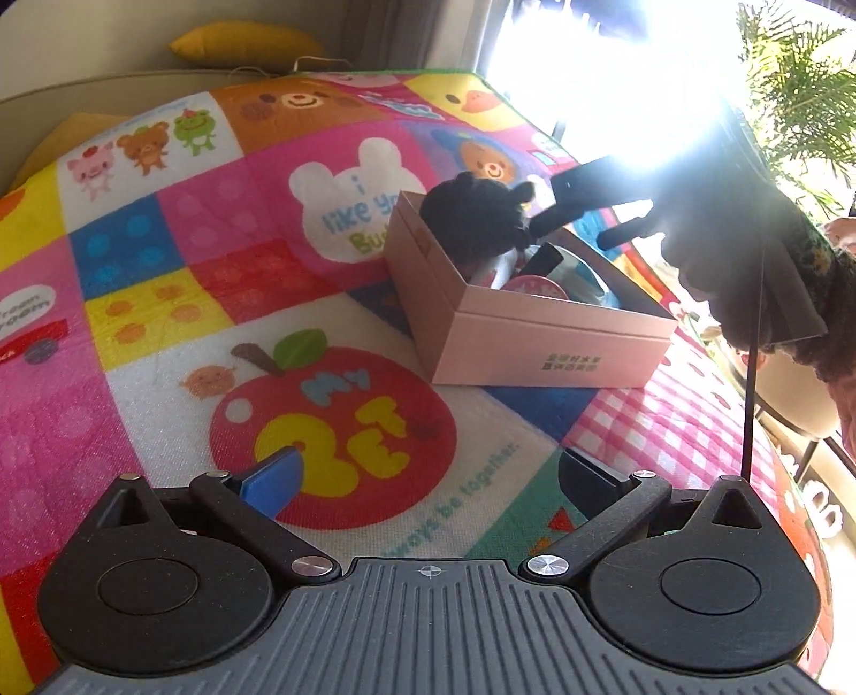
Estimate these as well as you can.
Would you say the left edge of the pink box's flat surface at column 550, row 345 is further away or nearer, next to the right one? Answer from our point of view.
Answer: Nearer.
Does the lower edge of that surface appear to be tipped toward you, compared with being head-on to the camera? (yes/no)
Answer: No.
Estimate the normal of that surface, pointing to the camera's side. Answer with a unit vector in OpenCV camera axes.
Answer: [0.24, 0.57, -0.79]
